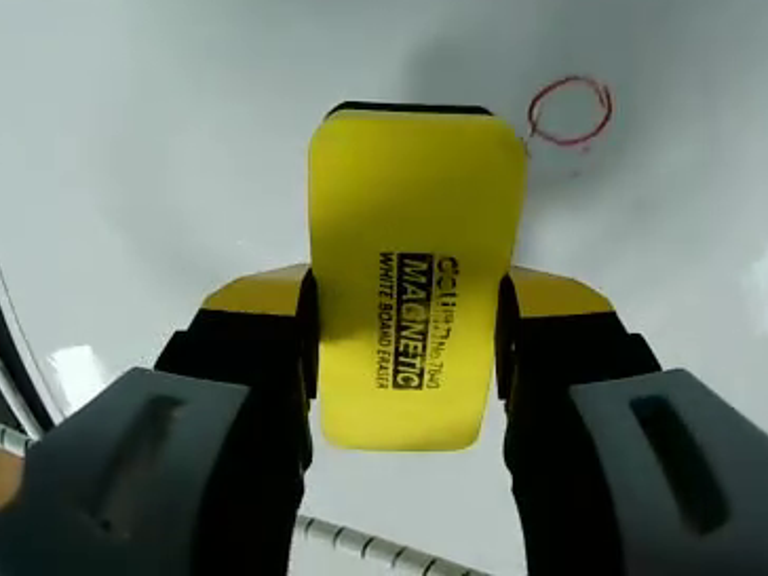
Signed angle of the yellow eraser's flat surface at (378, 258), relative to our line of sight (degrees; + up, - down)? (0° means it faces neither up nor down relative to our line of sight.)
-20

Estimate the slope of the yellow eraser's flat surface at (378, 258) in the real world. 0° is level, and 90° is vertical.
10°

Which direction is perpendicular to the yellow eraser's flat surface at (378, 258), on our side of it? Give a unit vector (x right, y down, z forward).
(-0.04, 0.40, -0.92)

